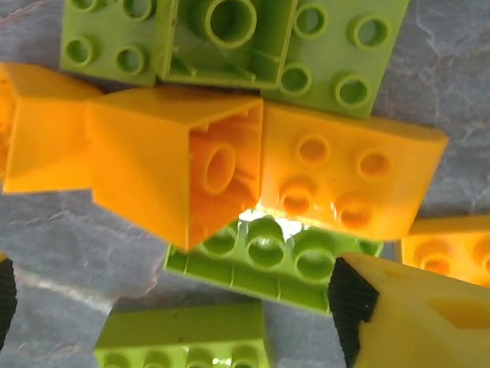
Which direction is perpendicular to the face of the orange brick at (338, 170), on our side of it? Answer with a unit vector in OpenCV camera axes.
(0.05, 0.40, -0.92)
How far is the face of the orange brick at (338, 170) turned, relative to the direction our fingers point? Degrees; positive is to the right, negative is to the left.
-7
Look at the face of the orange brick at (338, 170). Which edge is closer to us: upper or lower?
upper
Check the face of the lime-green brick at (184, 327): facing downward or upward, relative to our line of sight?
up
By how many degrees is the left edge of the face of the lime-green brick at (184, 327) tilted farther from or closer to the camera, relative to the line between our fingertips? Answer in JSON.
{"direction": "farther", "degrees": 16}
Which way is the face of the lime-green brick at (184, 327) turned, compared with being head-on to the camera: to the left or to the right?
left
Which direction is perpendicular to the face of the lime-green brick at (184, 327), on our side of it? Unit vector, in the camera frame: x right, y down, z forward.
(-0.21, -0.87, -0.45)
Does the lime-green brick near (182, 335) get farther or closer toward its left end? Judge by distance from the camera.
farther
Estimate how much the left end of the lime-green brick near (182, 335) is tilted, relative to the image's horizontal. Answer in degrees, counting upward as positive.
-3
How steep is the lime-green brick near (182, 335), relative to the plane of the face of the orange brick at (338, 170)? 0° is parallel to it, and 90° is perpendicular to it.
5 degrees
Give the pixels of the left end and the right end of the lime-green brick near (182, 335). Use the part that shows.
(94, 339) and (269, 330)
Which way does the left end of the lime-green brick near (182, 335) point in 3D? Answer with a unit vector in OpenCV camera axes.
(-0.98, 0.16, 0.11)
